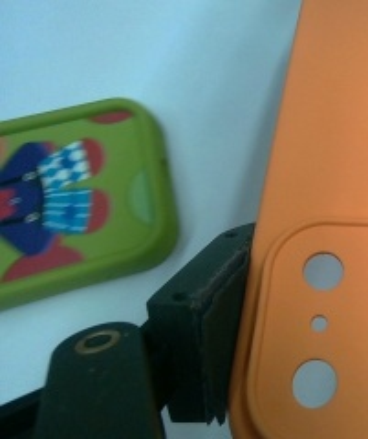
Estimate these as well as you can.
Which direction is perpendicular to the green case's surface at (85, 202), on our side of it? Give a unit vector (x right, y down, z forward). [-0.36, -0.36, -0.86]
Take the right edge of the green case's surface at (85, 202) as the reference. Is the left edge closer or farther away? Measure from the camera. farther away
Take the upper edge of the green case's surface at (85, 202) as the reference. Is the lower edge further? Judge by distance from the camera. no
